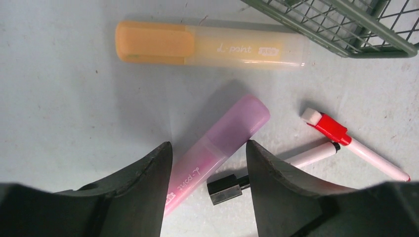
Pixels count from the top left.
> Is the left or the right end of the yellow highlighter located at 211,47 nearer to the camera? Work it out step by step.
Ends: right 306,53; left 115,41
Axis, left to right (right, down, forward): x=0.99, y=0.01, z=0.17
Result: Left.
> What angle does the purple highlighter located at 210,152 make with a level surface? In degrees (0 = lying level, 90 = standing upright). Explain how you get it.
Ends: lower 157,207; upper 260,100
Axis, upper to lower (right, down, forward): x=-0.68, y=0.73, z=0.06
Up: x=0.10, y=0.24, z=-0.97
Result: 3°.
